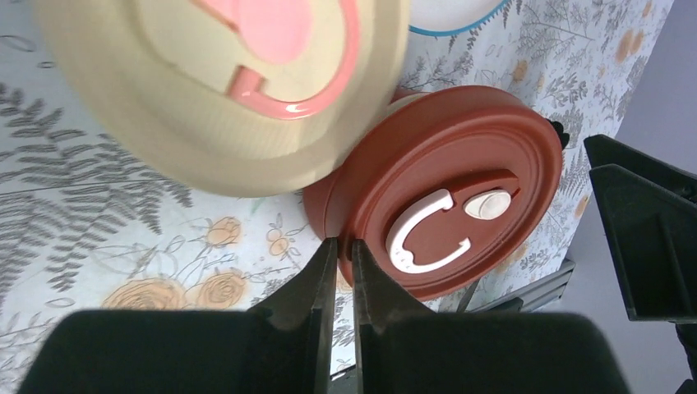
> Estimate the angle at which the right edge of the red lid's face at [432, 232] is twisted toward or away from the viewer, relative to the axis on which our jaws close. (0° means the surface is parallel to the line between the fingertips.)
24° away from the viewer
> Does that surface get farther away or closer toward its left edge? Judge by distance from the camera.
closer
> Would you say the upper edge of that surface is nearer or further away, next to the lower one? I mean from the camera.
nearer
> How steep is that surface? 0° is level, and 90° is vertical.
15°
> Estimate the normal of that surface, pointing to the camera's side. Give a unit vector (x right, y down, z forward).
x=0.41, y=0.54, z=-0.74
